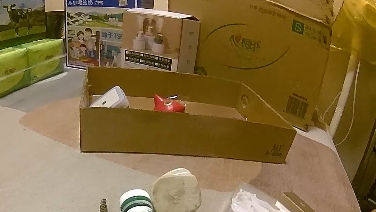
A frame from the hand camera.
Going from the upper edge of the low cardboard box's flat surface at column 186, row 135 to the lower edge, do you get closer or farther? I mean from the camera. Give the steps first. Normal (right, down, forward): (0.28, 0.42, -0.87)
Result: farther
